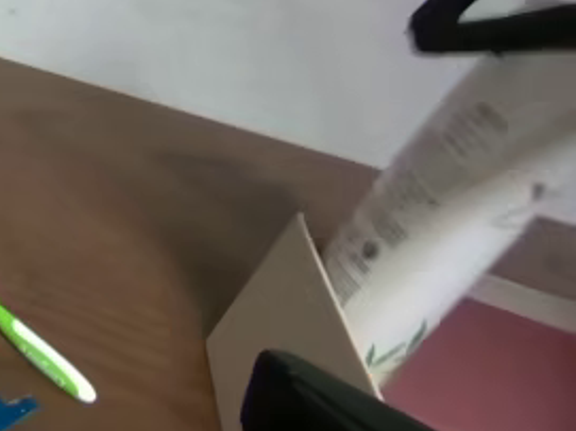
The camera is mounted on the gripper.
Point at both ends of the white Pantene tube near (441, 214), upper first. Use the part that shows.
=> (559, 51) and (339, 358)
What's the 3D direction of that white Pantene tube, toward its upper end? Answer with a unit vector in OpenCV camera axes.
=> x=0.46, y=-0.85, z=-0.26
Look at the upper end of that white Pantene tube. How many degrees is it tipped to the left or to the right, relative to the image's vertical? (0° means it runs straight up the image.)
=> To the right by 36°
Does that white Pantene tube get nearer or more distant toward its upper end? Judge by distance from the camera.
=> Nearer
